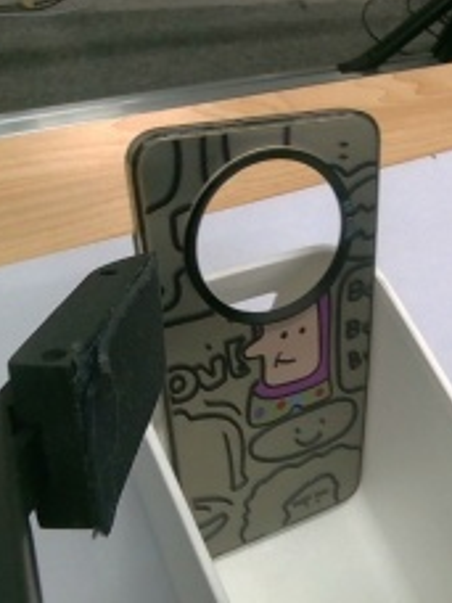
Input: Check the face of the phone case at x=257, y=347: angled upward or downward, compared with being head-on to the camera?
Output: down
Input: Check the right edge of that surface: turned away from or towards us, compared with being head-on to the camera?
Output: away
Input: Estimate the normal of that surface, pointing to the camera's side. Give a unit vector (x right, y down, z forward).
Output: x=0.36, y=0.42, z=-0.84
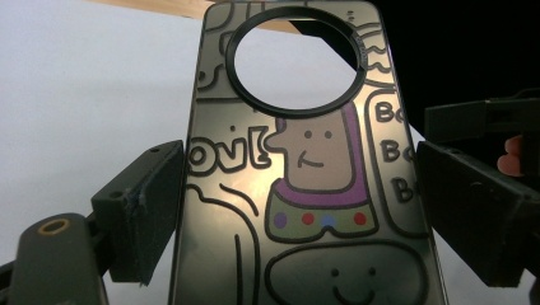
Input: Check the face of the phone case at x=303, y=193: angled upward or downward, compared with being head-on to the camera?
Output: up
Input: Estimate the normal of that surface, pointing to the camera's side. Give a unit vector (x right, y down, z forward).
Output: x=-0.01, y=-0.41, z=-0.91
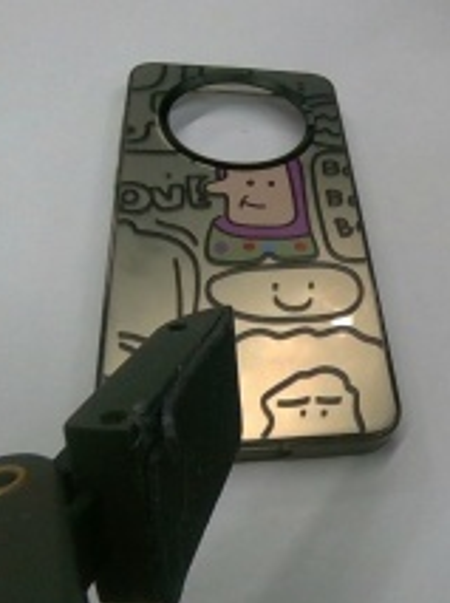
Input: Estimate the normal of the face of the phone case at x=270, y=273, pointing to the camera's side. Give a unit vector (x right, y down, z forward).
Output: x=-0.02, y=-0.61, z=-0.79
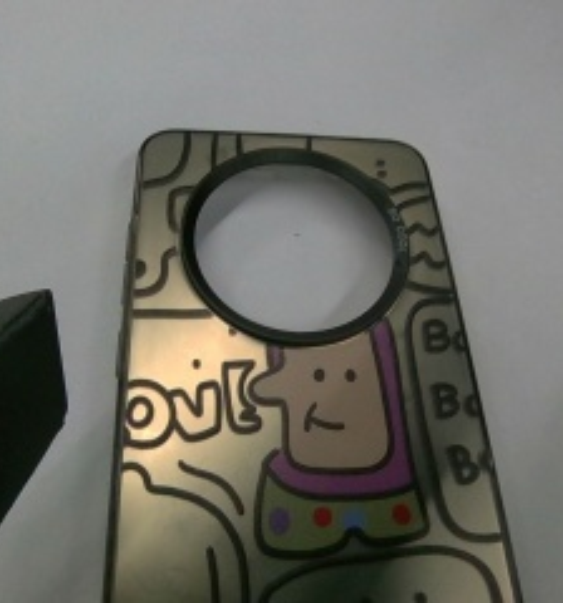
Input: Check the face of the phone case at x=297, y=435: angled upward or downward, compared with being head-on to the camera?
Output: up
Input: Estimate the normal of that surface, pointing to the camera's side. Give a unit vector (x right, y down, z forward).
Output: x=0.12, y=-0.45, z=-0.89
